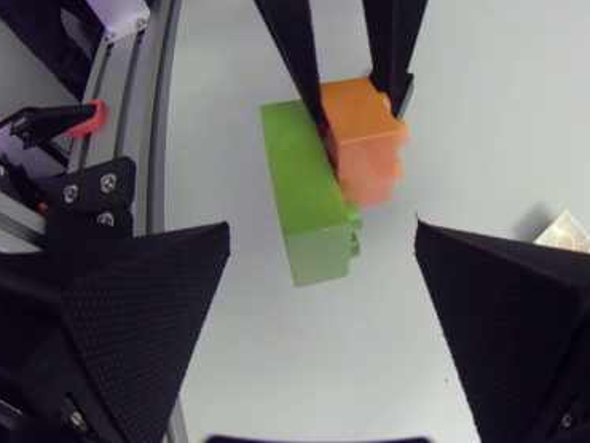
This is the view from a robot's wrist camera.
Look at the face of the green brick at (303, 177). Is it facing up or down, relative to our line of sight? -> Up
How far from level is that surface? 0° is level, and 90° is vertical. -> 14 degrees
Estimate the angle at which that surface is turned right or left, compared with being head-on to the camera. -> Left by 5 degrees
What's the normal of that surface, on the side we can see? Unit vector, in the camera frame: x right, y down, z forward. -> x=-0.10, y=-0.50, z=-0.86
